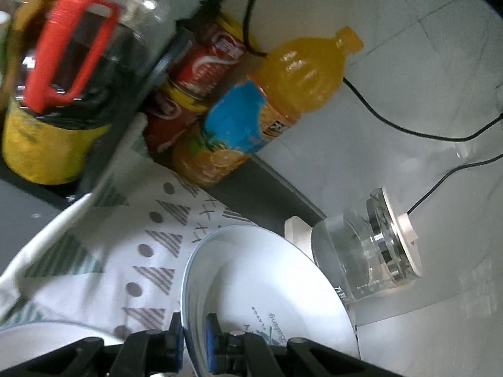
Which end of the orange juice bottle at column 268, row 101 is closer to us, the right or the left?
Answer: The right end.
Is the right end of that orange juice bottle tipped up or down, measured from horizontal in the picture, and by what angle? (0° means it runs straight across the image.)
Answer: 39 degrees up.
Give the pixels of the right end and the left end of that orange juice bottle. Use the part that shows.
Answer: column 357, row 34 and column 182, row 177
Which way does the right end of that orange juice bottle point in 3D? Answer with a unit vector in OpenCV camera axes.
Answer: x=0.74, y=-0.53, z=-0.42
